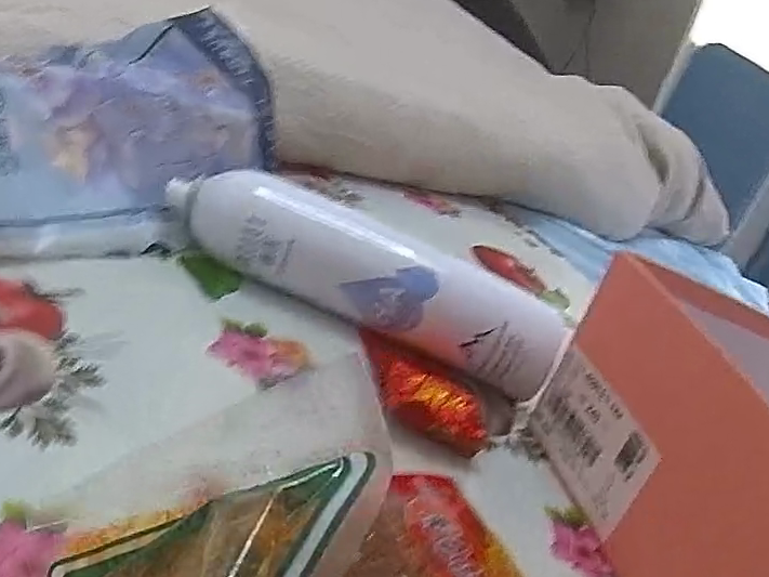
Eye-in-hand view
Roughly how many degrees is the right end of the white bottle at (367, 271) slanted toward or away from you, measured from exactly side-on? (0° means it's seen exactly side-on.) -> 1° away.
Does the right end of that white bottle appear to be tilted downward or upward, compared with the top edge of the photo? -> Down.
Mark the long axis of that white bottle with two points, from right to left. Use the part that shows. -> (558, 368) and (168, 189)
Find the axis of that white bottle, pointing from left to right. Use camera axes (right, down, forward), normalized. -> (0.91, 0.41, 0.04)
